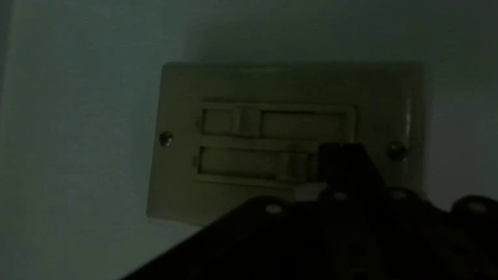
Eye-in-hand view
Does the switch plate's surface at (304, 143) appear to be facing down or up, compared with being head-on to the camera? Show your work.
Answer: Normal (right, down, forward): x=-0.32, y=-0.15, z=-0.94
Result: up
